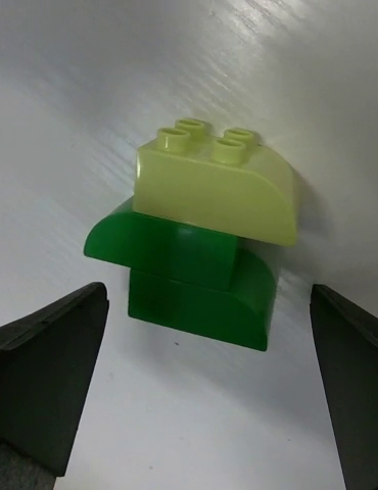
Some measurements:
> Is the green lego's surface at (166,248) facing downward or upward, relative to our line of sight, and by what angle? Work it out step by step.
Normal (right, down, forward): (-0.29, 0.42, -0.86)
Result: Downward by 27°.
